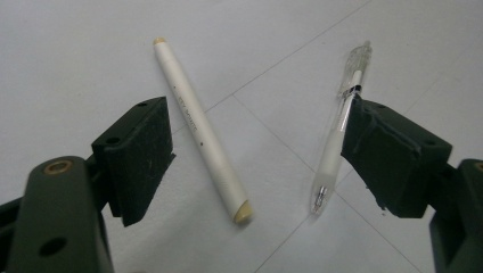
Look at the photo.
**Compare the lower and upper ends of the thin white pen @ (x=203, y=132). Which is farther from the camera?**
The upper end

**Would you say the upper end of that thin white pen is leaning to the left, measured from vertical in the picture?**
Yes

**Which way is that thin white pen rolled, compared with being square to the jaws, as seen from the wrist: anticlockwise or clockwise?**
Anticlockwise

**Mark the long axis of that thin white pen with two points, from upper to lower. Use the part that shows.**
(x=158, y=37) and (x=245, y=222)

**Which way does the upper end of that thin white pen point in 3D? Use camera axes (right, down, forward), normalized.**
[-0.44, -0.82, 0.37]

